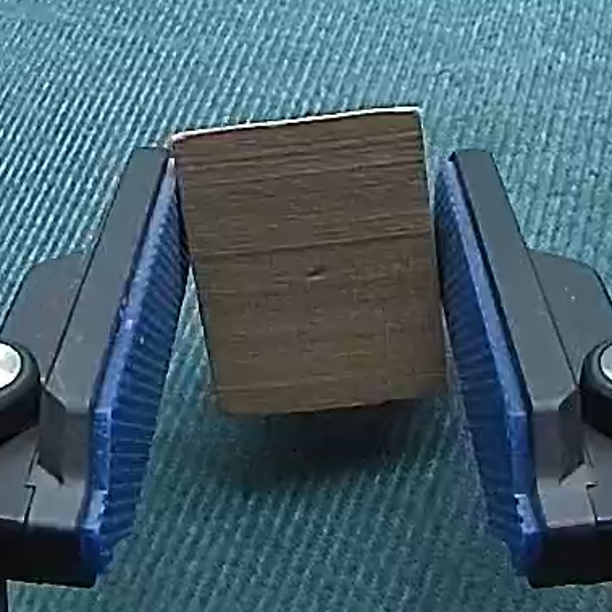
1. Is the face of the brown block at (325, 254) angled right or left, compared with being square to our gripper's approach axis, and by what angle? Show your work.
Normal (right, down, forward): (0.00, 0.38, -0.92)
Fingers: (0.01, -0.60, 0.80)
Result: 1° right
